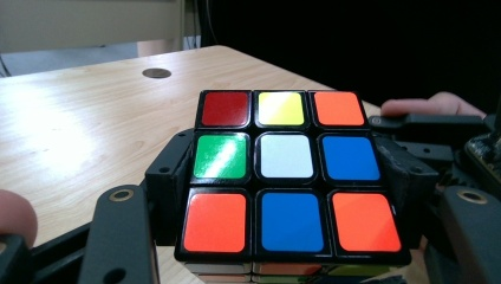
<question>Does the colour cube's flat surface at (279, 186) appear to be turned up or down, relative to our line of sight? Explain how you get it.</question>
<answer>Normal (right, down, forward): x=-0.04, y=-0.59, z=-0.81
Result: up</answer>
